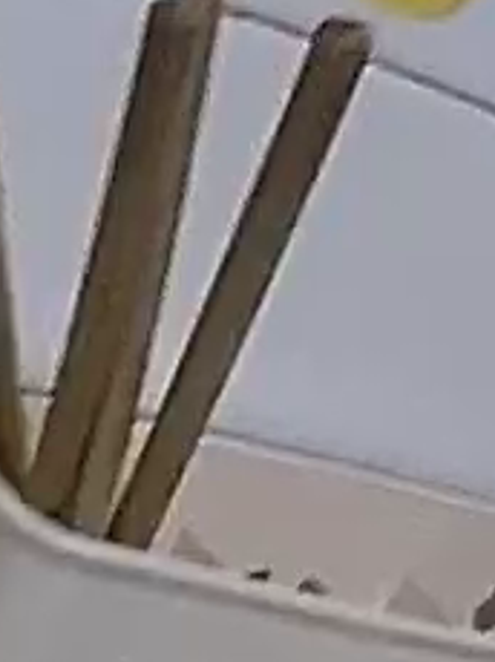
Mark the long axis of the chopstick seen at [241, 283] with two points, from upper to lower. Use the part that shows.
[351, 19] and [124, 546]
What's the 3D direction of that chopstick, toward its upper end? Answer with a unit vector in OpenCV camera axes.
x=0.36, y=-0.77, z=-0.53
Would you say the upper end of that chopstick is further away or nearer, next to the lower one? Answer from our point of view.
Nearer.
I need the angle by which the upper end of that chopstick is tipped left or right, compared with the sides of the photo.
23° right.
